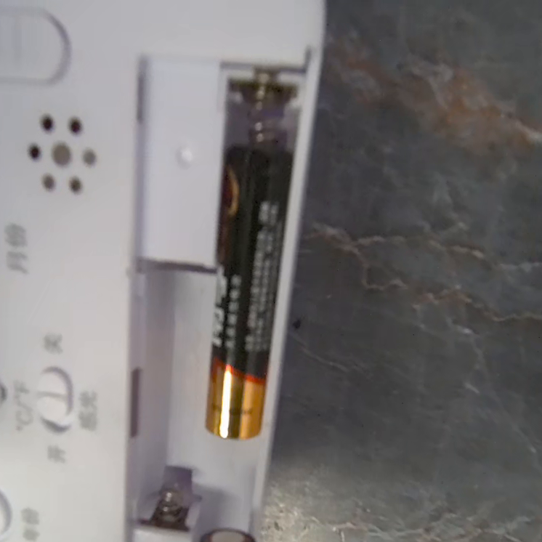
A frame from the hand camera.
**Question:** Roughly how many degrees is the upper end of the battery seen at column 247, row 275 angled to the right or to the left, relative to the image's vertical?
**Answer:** right by 5 degrees

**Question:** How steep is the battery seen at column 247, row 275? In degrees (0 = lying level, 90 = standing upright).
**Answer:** 2 degrees

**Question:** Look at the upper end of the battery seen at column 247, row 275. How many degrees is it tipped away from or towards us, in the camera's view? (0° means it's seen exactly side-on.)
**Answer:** towards by 4 degrees

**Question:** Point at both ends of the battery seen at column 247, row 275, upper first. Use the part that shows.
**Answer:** column 265, row 81 and column 233, row 439

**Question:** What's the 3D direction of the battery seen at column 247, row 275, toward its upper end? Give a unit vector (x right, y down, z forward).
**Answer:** x=0.10, y=-0.99, z=-0.04

